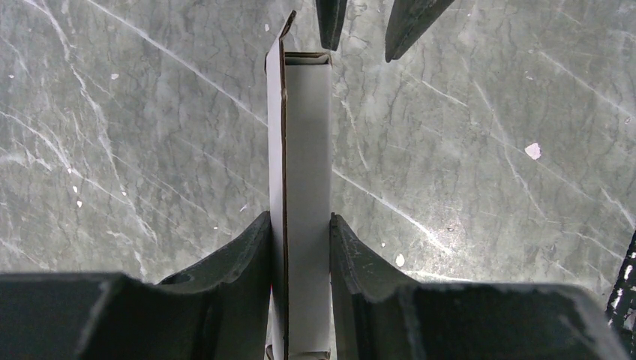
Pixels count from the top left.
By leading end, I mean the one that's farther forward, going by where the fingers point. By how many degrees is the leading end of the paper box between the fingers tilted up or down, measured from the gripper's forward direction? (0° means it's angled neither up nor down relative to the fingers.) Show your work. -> Ends: upper (300, 11); lower (303, 359)
Axis, lower to upper (right, down, forward): (-0.01, -1.00, -0.03)
Fingers: (0.01, -0.77, 0.64)
Result: up by 41°
